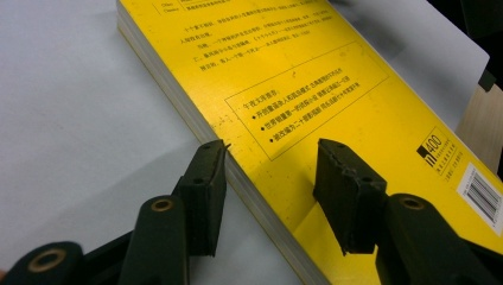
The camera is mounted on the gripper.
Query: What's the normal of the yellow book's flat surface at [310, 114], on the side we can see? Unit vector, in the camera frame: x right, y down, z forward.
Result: x=0.33, y=-0.43, z=-0.84
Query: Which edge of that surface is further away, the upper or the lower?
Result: the upper edge
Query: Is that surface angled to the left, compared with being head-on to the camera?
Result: no
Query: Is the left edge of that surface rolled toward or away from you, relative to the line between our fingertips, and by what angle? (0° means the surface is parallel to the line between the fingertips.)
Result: 19 degrees toward me
